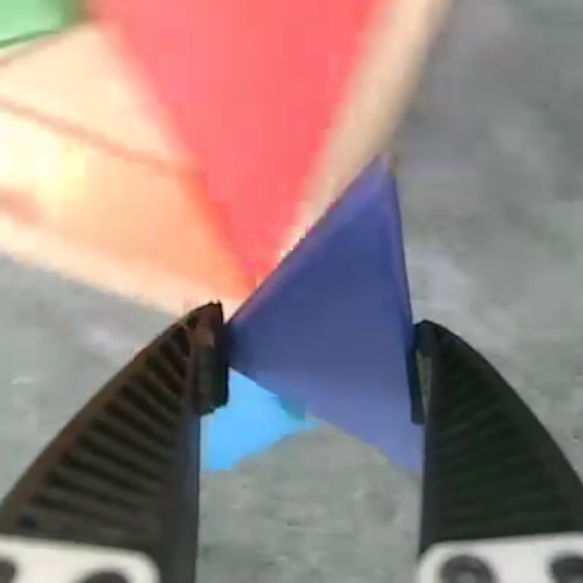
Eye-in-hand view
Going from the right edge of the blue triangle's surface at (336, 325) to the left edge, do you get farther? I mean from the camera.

Yes

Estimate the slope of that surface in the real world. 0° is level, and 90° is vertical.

14°

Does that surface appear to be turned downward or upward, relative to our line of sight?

Down

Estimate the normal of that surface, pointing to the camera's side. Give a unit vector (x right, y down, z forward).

[-0.29, 0.54, -0.79]

